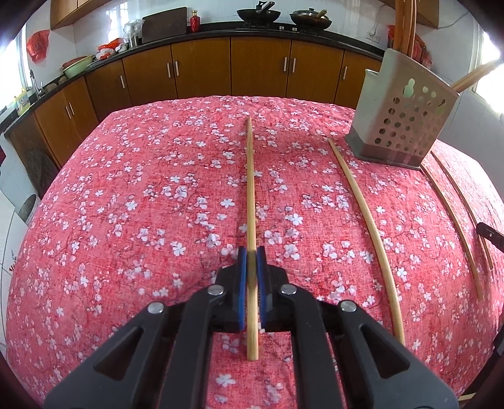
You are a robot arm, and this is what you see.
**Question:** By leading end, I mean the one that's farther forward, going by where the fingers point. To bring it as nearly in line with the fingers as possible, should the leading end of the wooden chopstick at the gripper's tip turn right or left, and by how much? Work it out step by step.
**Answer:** Ends: upper (249,116); lower (253,360)
Axis, lower to upper (right, down, forward): x=-0.02, y=-0.77, z=0.63
Fingers: x=-0.01, y=-0.26, z=0.97
Result: turn it 1° right

